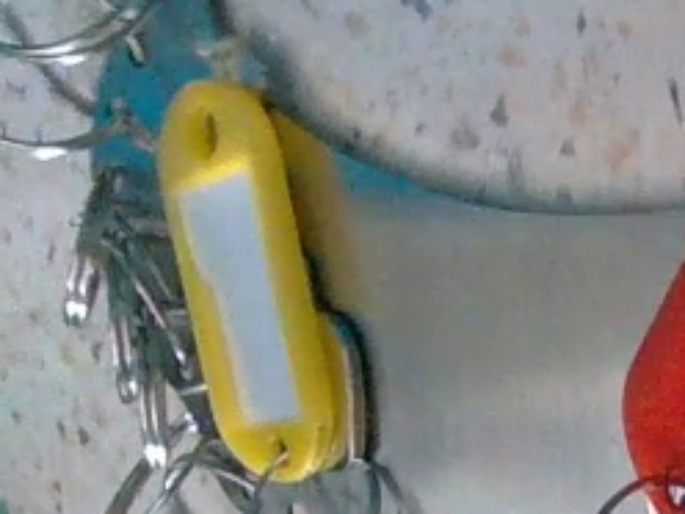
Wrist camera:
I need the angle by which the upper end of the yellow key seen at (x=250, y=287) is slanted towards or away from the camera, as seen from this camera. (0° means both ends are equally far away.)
Away by 1 deg.
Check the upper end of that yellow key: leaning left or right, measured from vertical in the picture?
Left.
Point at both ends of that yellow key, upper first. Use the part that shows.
(x=203, y=80) and (x=295, y=483)
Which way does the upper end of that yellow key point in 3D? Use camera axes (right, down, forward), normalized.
[-0.17, -0.98, 0.04]
